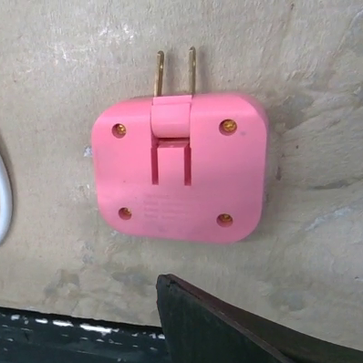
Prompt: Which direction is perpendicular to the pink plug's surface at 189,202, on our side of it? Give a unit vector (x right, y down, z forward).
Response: (-0.19, 0.31, -0.93)

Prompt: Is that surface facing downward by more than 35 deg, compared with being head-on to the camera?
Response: No

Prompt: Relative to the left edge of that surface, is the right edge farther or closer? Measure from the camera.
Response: Closer

